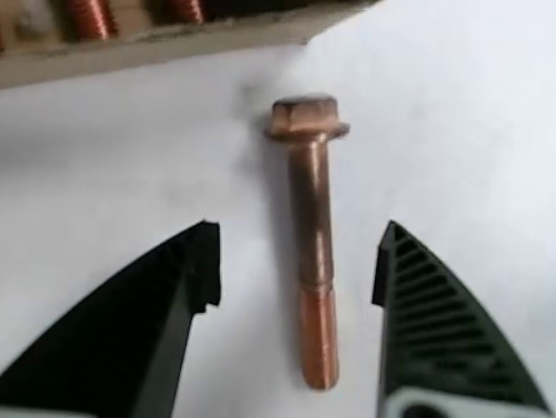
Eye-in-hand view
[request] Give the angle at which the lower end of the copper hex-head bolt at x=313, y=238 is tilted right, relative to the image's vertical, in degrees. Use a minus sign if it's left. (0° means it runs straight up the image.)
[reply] 3
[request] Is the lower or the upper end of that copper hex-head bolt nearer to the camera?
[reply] upper
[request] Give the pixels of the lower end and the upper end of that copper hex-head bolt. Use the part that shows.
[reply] x=322, y=389 and x=305, y=98
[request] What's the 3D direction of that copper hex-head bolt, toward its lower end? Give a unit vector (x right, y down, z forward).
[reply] [0.07, 0.96, 0.28]
